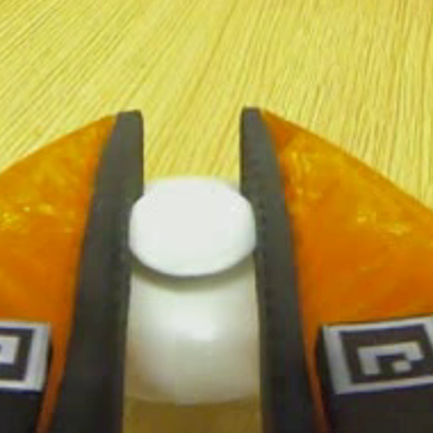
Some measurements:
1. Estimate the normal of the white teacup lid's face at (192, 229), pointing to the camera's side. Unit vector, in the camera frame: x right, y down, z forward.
[0.02, -0.65, -0.76]
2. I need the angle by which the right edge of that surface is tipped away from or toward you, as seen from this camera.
0 degrees
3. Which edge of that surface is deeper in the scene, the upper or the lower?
upper
